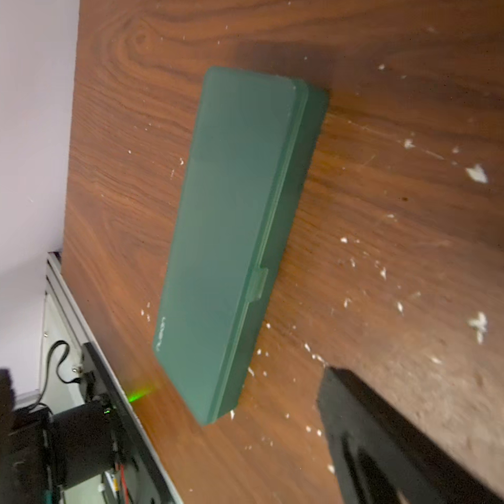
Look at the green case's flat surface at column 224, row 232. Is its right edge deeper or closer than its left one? Closer
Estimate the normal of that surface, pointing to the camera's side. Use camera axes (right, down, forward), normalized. x=-0.69, y=0.11, z=-0.72
